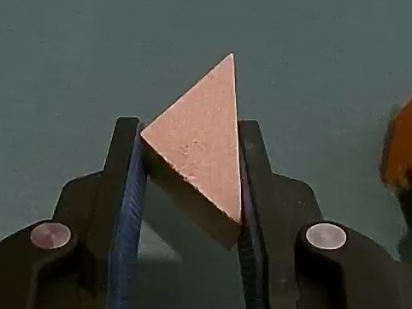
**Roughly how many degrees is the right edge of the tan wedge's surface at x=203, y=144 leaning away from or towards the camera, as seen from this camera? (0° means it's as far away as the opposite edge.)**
0 degrees

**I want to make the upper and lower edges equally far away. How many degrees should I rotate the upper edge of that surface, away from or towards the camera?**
turn it towards the camera by 25 degrees

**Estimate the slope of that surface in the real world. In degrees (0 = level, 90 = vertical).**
10 degrees

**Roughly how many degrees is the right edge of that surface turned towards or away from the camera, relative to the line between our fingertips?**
towards the camera by 3 degrees

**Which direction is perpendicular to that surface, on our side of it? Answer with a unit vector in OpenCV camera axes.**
x=0.01, y=-0.41, z=-0.91

